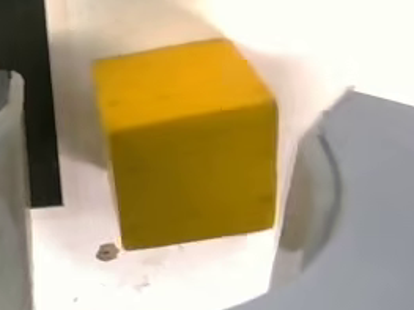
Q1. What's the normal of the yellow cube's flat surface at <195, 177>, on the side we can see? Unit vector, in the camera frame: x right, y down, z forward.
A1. (0.25, 0.50, -0.83)

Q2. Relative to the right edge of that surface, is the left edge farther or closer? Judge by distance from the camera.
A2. Closer

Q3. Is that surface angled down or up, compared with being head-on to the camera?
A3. Down

